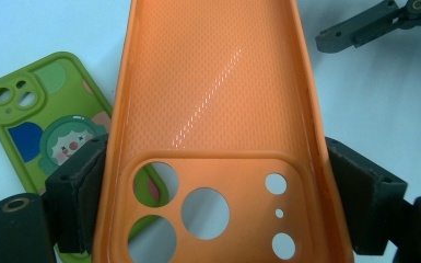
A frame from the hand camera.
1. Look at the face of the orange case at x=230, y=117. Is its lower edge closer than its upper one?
Yes.
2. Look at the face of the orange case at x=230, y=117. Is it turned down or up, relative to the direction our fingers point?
Up.
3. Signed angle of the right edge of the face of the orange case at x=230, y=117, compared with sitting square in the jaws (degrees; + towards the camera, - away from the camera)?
0
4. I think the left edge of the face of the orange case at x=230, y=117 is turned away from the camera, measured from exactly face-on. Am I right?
No.
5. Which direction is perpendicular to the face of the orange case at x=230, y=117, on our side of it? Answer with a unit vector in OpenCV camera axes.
[0.09, -0.41, -0.91]
